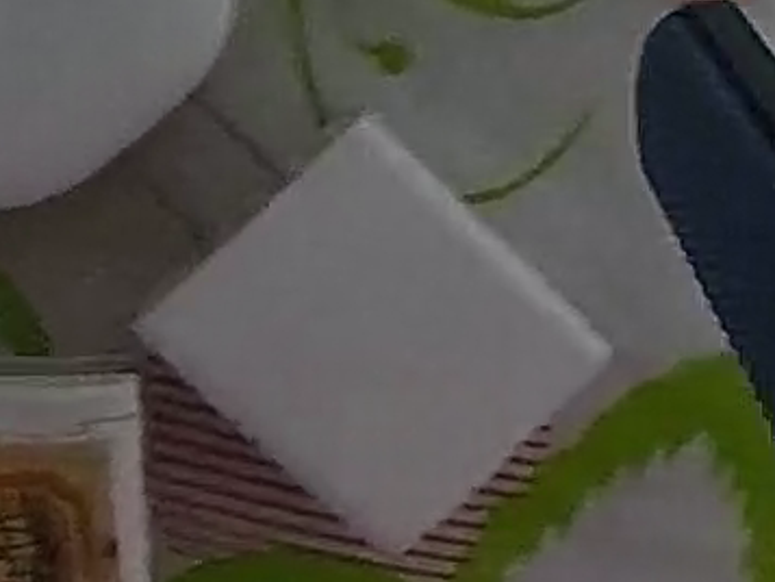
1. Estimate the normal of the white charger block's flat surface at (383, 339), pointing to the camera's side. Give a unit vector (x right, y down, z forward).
x=0.13, y=0.17, z=-0.98
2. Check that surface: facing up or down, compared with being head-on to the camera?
Down.
